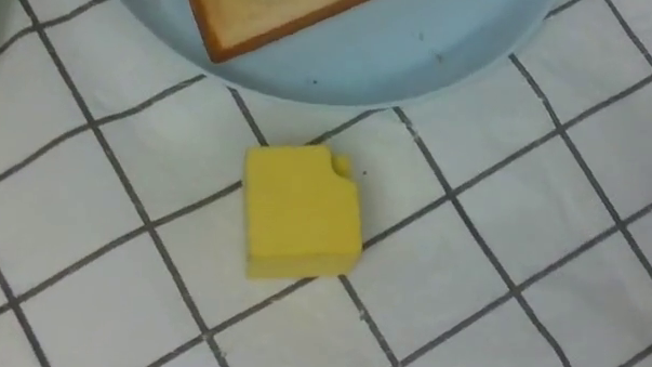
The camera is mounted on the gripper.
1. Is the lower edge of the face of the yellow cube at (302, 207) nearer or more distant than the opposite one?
nearer
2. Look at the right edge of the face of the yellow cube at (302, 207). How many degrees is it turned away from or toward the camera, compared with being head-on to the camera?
away from the camera by 5 degrees
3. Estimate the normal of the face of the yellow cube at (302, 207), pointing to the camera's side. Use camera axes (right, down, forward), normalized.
x=0.10, y=-0.28, z=-0.95
